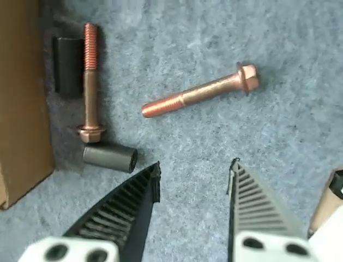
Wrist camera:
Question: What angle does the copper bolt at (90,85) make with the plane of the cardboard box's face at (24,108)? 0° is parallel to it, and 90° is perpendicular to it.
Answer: 1°

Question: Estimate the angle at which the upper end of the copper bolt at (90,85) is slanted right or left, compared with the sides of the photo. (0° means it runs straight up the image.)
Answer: 0°

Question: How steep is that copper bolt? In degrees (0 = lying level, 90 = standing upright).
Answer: 6°

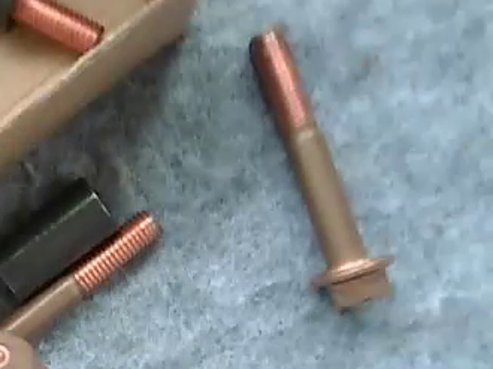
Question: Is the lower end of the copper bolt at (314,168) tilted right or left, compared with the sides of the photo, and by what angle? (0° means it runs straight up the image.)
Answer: 21° right

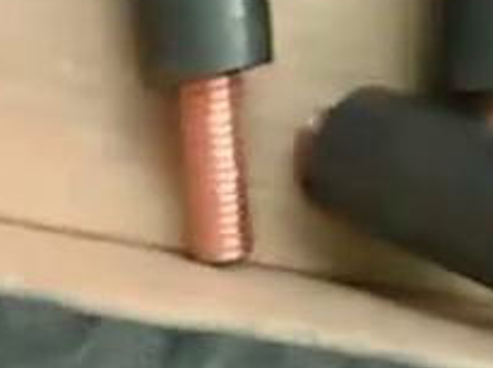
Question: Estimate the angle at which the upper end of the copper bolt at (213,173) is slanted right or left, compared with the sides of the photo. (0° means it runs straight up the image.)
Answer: 7° left

